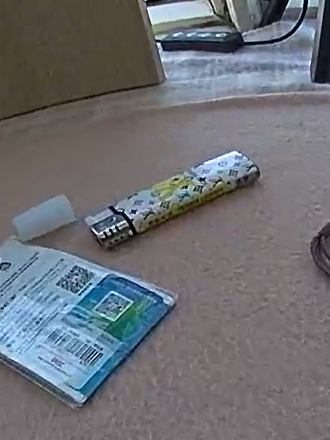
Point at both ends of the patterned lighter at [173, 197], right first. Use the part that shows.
[256, 162] and [92, 236]
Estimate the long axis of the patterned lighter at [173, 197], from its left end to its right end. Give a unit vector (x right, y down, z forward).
(0.87, -0.43, 0.21)
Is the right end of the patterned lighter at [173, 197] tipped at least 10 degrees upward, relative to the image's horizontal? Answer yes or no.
Yes.
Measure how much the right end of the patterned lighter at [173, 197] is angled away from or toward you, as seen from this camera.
Away by 14 degrees.
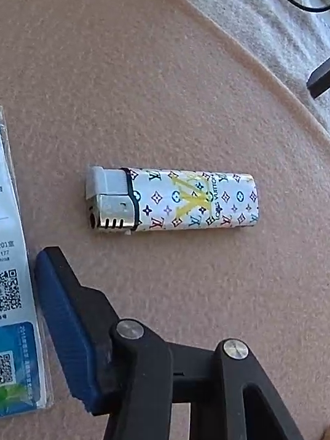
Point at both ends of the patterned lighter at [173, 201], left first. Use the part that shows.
[85, 200] and [259, 199]
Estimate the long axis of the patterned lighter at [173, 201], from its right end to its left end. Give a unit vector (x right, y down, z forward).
(-0.84, 0.00, -0.53)
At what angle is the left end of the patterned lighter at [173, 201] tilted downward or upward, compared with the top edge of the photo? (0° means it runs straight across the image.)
0 degrees.
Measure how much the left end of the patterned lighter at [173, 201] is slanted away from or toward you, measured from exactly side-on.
Toward by 36 degrees.
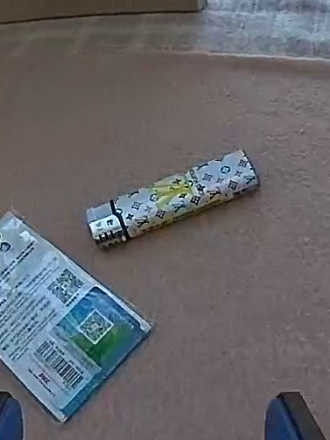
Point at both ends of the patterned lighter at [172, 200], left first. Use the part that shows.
[90, 234] and [255, 166]
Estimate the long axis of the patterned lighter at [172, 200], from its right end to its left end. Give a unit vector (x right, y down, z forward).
(-0.92, 0.38, 0.03)
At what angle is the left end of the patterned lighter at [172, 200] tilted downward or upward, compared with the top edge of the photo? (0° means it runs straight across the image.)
Down by 22 degrees.
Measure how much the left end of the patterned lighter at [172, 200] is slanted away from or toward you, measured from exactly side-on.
0 degrees.
